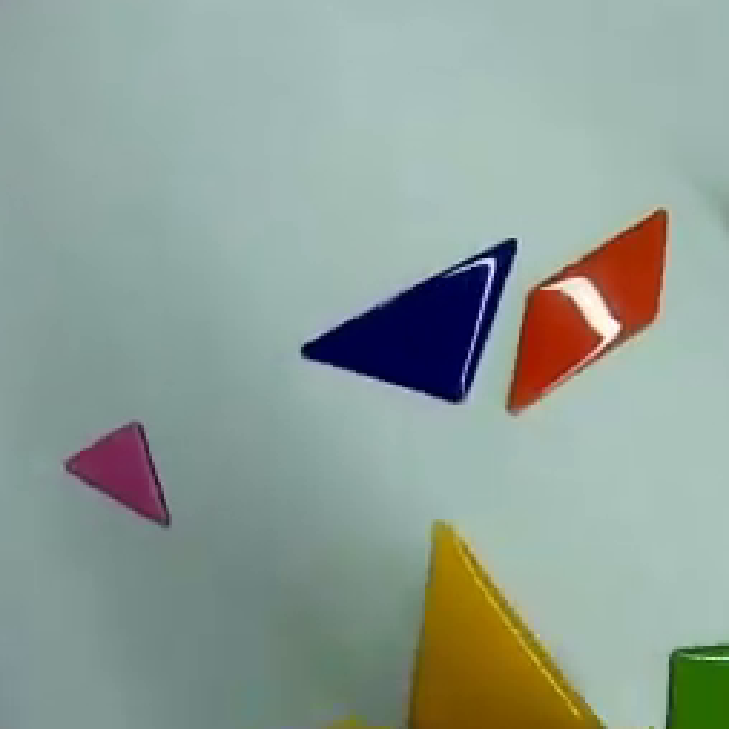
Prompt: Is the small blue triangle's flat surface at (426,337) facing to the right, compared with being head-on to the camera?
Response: No.

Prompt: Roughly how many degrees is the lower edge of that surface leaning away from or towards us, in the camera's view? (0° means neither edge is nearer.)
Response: 16° towards.

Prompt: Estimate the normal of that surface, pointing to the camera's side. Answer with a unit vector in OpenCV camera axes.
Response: [-0.23, -0.23, -0.94]

